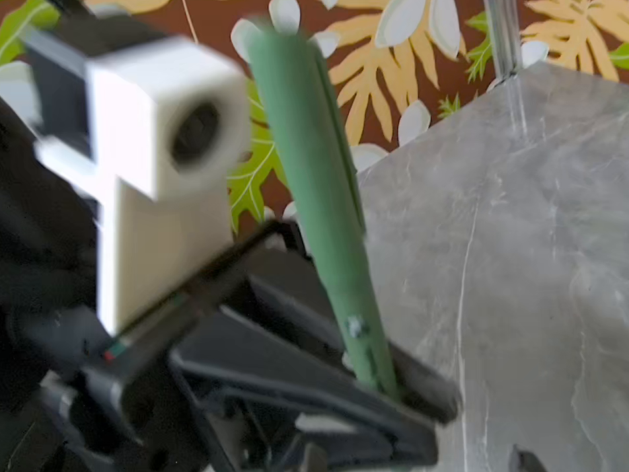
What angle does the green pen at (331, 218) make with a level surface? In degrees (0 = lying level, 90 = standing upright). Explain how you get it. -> Ends: upper (277, 22); lower (383, 405)
Axis, lower to upper (right, down, forward): x=-0.27, y=-0.84, z=-0.46
Up: x=-0.41, y=-0.72, z=-0.56
Result: 78°
